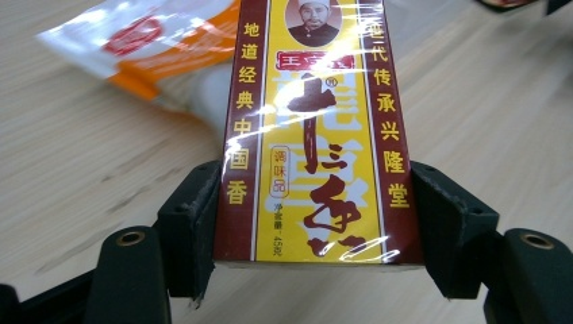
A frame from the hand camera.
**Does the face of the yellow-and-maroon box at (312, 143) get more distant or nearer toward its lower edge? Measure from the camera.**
nearer

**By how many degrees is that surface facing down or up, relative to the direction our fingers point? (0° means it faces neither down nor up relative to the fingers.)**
up by 42°

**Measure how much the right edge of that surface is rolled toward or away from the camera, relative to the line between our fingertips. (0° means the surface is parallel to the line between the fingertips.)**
toward the camera by 1°

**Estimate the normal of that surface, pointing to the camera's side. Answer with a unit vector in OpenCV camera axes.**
[-0.02, -0.41, -0.91]

